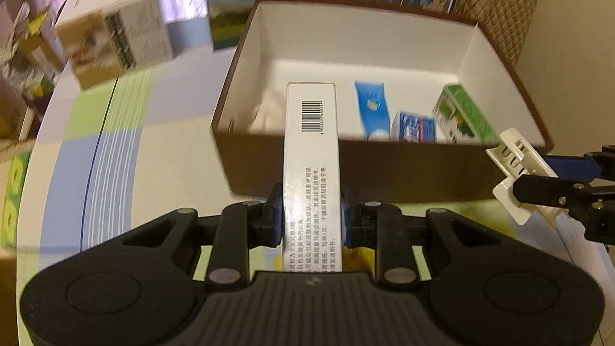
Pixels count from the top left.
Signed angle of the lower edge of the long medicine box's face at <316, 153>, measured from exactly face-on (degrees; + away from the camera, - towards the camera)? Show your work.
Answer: Normal (right, down, forward): [0.02, -0.37, -0.93]
Result: -26
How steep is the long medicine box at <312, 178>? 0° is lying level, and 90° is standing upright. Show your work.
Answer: Ends: upper <311, 82>; lower <314, 273>
Axis, lower to upper (right, down, forward): [-0.01, -0.94, 0.35]
Up: [0.06, -0.50, -0.86]
Result: 10 degrees
